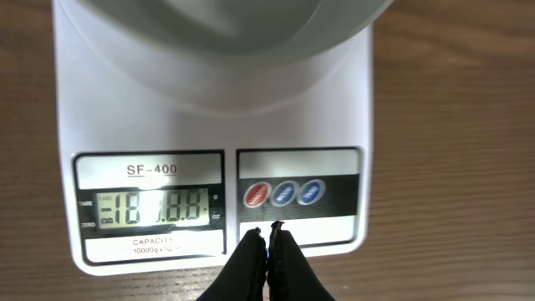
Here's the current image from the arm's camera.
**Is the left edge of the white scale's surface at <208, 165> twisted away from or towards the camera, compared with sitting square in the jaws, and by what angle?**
towards by 11 degrees

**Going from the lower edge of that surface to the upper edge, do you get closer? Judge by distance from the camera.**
yes

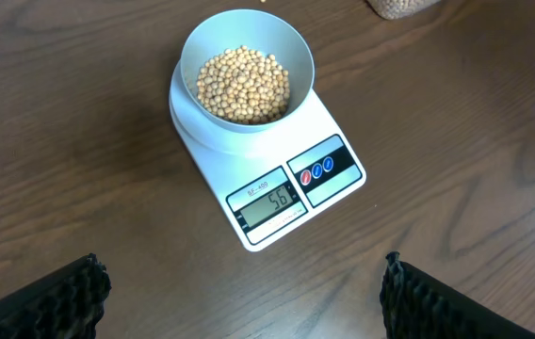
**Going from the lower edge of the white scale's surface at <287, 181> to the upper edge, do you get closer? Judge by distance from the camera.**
no

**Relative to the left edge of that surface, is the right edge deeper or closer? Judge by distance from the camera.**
deeper

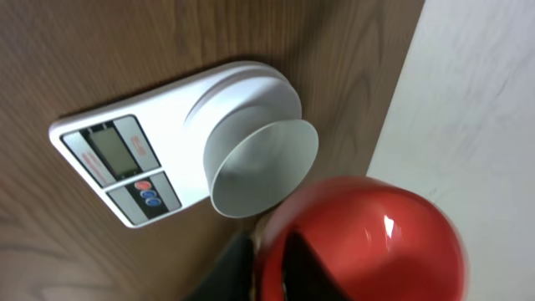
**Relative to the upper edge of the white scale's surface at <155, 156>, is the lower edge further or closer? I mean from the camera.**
further

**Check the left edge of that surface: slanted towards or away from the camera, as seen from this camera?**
towards

